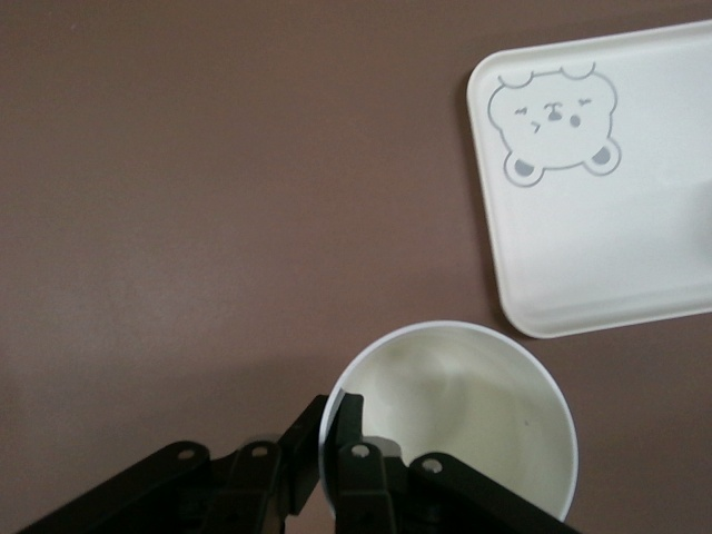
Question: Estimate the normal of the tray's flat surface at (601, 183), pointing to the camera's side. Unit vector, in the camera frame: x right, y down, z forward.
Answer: (0.01, -0.05, -1.00)

